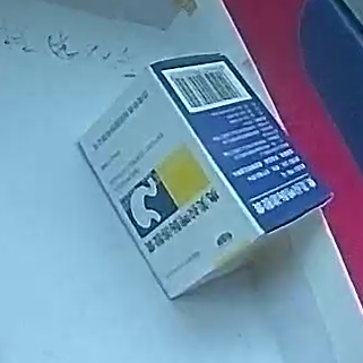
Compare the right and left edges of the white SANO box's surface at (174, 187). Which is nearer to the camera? right
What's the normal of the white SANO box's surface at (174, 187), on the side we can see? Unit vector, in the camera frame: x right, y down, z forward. x=-0.63, y=0.19, z=-0.75
